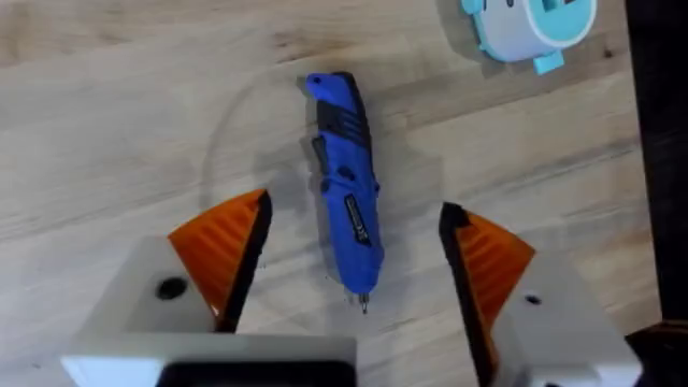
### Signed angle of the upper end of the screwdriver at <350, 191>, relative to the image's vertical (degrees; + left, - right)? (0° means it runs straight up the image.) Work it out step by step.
Ends: upper <335, 70>; lower <366, 313>
Result: 7

